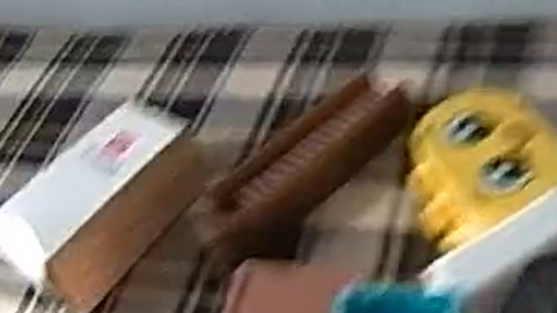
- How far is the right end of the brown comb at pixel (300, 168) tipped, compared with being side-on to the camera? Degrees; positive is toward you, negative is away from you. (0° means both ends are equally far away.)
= -24
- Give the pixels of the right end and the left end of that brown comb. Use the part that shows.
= (398, 83) and (205, 255)
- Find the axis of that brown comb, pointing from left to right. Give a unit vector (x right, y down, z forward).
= x=0.72, y=-0.58, z=0.39
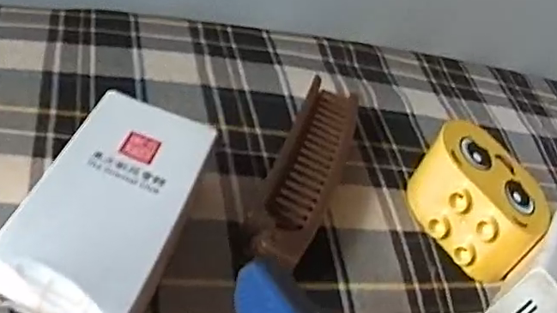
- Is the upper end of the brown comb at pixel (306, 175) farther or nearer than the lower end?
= Farther.
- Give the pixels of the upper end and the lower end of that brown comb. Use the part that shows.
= (339, 85) and (267, 262)
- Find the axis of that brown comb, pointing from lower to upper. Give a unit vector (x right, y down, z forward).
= x=0.30, y=-0.59, z=0.75
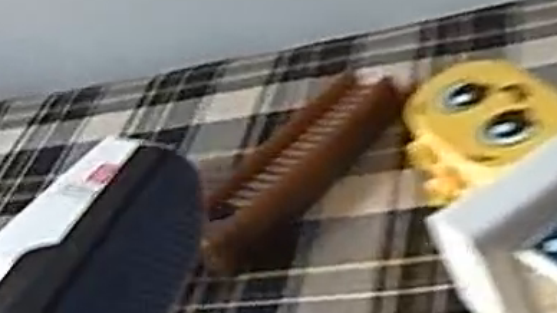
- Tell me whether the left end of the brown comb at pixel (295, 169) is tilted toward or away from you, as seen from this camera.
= Toward.
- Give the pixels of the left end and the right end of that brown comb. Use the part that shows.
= (201, 261) and (390, 76)
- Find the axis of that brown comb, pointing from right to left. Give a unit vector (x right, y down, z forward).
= x=-0.65, y=0.61, z=-0.46
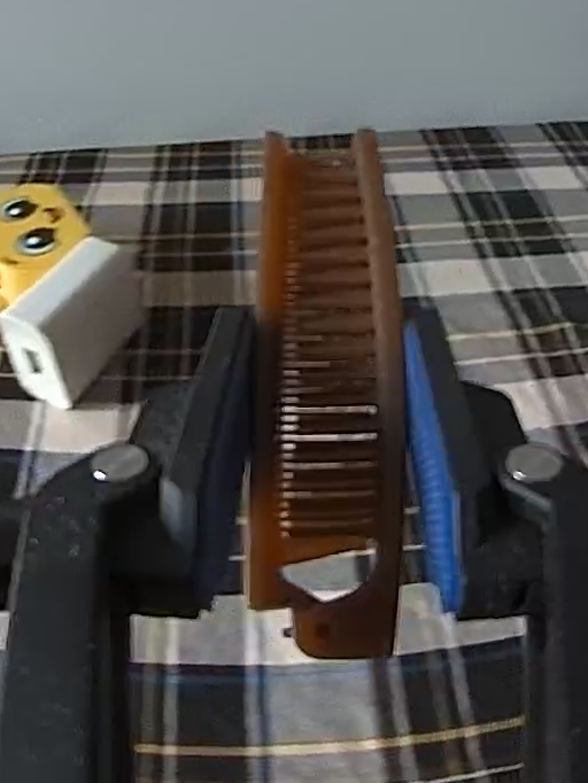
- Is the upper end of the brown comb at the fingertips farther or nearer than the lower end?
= Farther.
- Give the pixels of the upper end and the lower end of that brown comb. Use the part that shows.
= (325, 131) and (332, 658)
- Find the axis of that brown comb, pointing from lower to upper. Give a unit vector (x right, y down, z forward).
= x=0.01, y=-0.96, z=0.28
